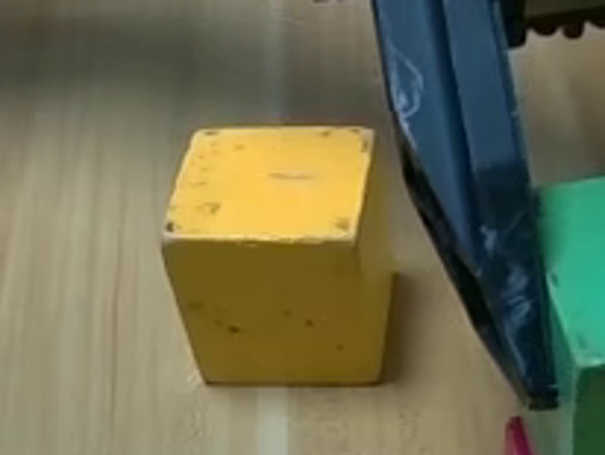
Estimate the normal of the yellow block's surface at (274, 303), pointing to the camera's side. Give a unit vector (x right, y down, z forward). x=-0.11, y=0.55, z=-0.83
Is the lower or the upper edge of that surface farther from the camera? lower
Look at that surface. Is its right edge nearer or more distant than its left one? nearer
